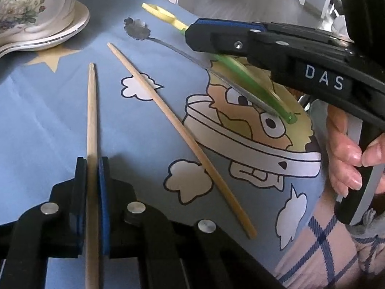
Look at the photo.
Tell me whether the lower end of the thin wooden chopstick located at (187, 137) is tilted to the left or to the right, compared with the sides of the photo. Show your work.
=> Ends: lower (254, 237); upper (108, 42)
Result: right
